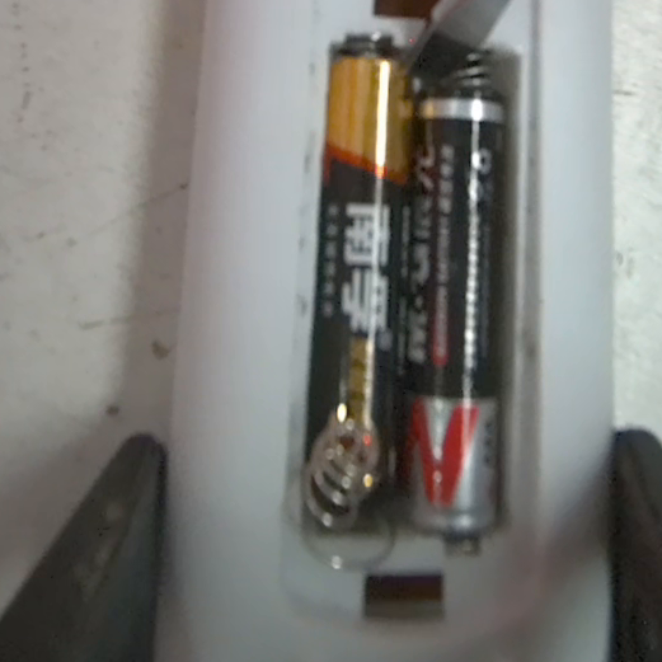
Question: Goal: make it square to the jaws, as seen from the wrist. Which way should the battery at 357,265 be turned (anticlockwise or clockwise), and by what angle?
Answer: turn it anticlockwise by 5 deg

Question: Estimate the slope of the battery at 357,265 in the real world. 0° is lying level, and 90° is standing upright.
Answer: 1 deg

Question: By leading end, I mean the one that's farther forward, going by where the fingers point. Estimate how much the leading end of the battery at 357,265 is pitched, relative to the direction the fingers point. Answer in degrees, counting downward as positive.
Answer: -54

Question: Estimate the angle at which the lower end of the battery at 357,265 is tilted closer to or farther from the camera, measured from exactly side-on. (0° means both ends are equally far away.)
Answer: farther from the camera by 7 deg

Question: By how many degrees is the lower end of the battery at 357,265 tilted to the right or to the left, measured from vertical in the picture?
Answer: to the left by 4 deg

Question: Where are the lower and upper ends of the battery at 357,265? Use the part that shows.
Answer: 340,530 and 372,35

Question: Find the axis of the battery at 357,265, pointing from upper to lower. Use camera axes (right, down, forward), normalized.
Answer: (-0.07, 0.98, 0.18)

